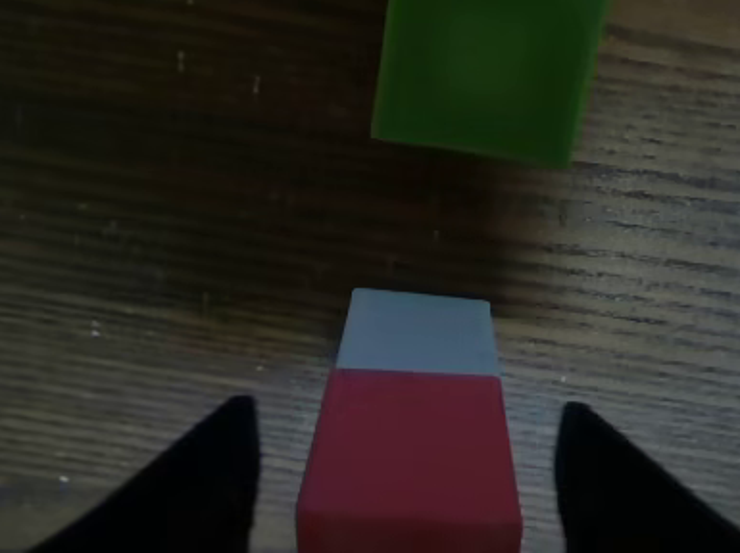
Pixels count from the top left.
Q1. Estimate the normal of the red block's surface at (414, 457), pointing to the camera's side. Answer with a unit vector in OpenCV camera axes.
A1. (0.07, -0.87, -0.49)

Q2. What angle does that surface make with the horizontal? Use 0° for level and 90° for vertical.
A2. 88 degrees

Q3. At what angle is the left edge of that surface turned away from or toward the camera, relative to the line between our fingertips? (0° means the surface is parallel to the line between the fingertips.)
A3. 6 degrees toward

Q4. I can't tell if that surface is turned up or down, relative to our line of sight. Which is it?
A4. Up

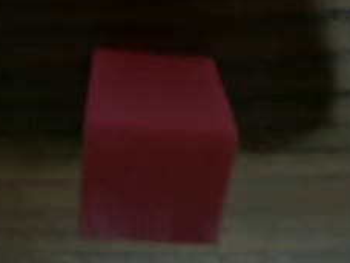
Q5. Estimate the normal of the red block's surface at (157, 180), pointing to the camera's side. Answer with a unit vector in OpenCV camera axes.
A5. (0.08, 0.52, -0.85)

